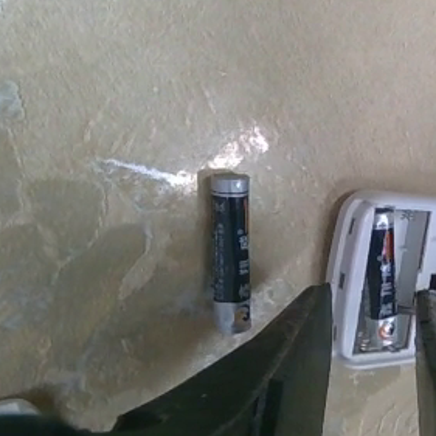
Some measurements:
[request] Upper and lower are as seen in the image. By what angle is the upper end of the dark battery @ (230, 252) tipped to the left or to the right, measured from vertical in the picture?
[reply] 1° left
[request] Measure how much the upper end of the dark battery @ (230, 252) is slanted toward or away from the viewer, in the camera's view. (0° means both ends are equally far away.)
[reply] 20° toward
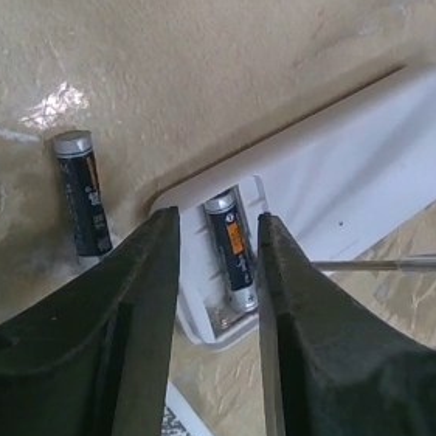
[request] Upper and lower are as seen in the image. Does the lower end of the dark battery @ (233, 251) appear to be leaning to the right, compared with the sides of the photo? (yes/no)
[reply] Yes
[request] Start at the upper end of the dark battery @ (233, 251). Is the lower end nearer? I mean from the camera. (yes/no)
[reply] No
